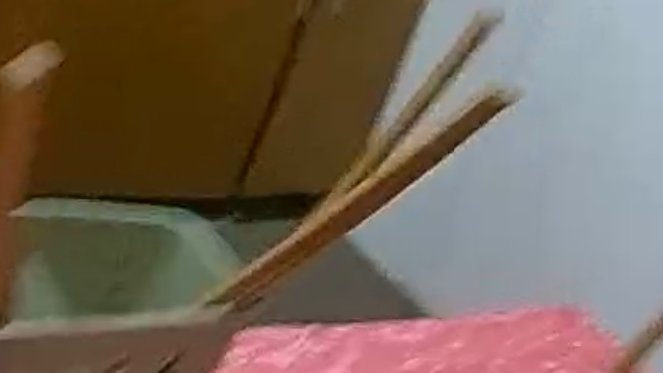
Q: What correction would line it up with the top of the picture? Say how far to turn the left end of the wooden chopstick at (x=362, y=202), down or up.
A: Turn it 37 deg up
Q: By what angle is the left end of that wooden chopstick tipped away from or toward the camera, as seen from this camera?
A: 21 deg away
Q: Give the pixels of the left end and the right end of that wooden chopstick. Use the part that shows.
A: (x=208, y=310) and (x=509, y=85)
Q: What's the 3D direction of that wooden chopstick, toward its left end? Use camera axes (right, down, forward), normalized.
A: x=-0.76, y=0.54, z=0.37
